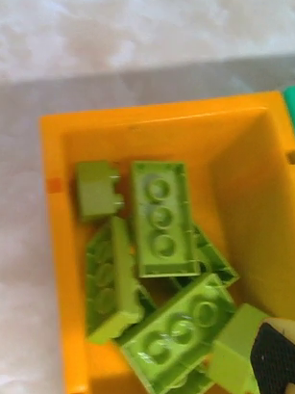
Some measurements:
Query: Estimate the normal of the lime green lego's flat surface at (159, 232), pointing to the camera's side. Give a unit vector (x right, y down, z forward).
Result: x=0.26, y=-0.27, z=-0.93
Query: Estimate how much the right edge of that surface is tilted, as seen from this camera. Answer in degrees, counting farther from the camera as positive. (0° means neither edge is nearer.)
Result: 17
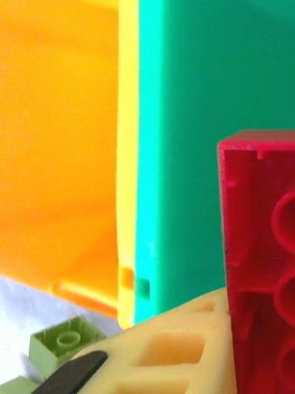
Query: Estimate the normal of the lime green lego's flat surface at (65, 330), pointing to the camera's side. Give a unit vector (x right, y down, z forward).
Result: x=0.17, y=-0.93, z=-0.31
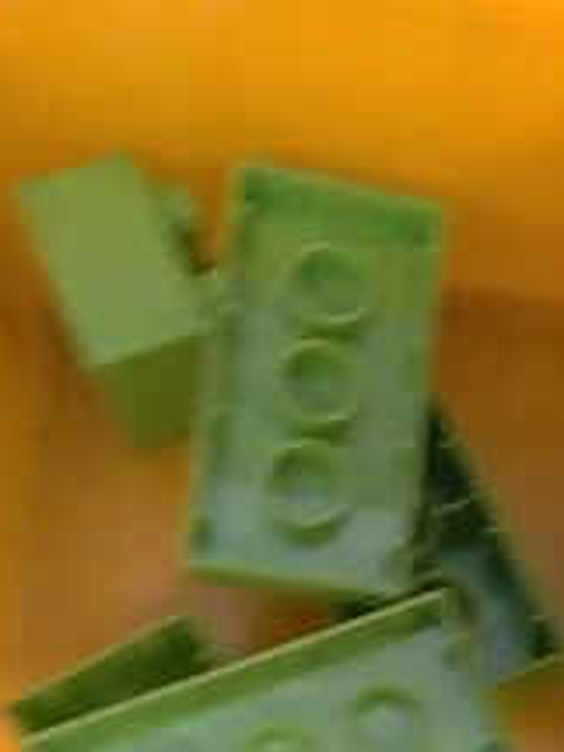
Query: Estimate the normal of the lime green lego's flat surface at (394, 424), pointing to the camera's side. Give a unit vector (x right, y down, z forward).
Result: x=-0.05, y=-0.40, z=-0.91
